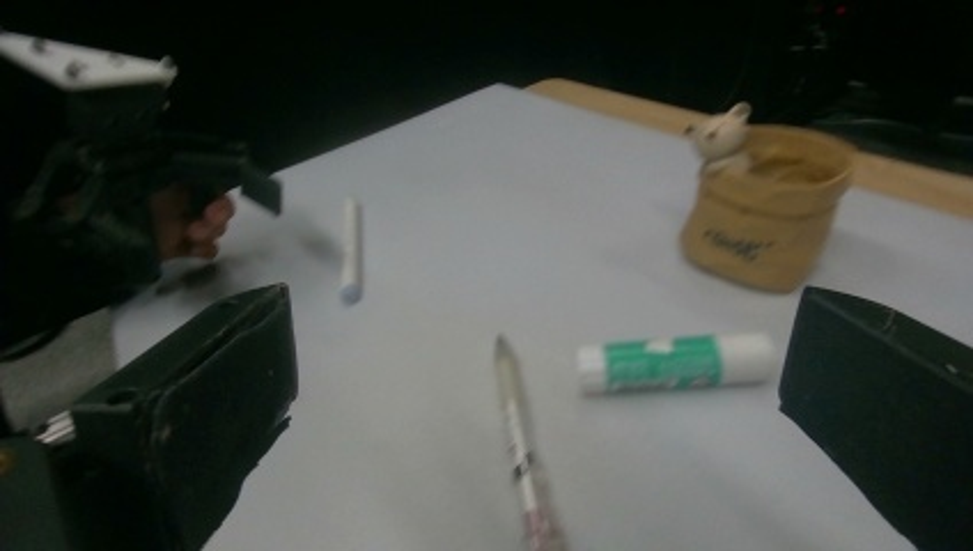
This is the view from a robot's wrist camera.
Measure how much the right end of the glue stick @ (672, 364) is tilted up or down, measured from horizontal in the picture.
4° up

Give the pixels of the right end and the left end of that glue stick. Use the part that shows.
(776, 357) and (578, 370)

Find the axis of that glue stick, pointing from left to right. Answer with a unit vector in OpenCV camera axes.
x=0.99, y=-0.09, z=-0.12

